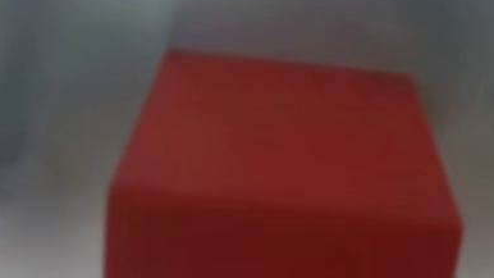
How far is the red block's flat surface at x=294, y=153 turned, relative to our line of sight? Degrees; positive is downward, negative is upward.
-60
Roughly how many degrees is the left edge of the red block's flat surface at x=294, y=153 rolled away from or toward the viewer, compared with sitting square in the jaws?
6 degrees toward
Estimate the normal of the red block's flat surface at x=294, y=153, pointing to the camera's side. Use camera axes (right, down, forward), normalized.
(0.10, -0.87, -0.48)
